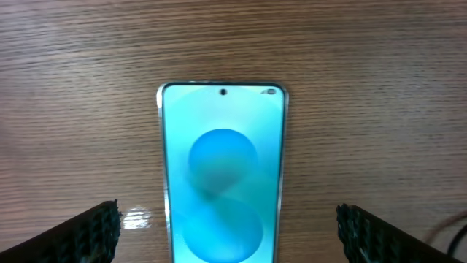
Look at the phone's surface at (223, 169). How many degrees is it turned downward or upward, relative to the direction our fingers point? Up by 11 degrees.
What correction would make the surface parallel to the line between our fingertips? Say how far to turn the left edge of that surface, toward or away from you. Turn it away from me by 3 degrees.
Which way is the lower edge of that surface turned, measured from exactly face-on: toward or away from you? Away.
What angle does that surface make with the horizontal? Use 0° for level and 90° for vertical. 1 degree.
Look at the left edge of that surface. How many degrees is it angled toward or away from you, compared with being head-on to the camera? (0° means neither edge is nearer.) Toward by 1 degree.
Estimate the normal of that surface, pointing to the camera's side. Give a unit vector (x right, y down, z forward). (0.05, 0.26, -0.96)
